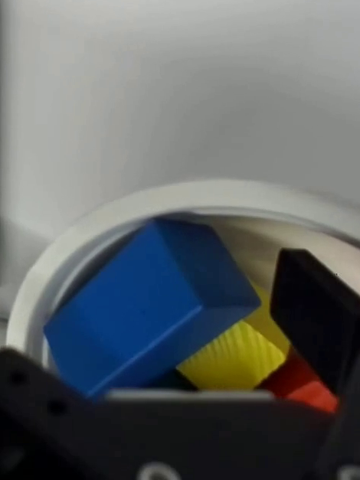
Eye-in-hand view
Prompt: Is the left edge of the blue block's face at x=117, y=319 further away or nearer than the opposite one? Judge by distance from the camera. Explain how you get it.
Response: Normal (right, down, forward): [-0.40, -0.23, -0.89]
Result: Further away.

